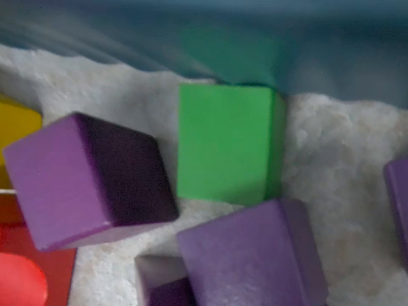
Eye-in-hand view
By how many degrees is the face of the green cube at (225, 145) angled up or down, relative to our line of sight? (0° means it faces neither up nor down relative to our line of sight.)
up by 8 degrees
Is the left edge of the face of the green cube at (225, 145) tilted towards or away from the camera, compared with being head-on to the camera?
away
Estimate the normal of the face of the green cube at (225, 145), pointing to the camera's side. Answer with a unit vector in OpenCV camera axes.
(-0.50, -0.09, -0.86)
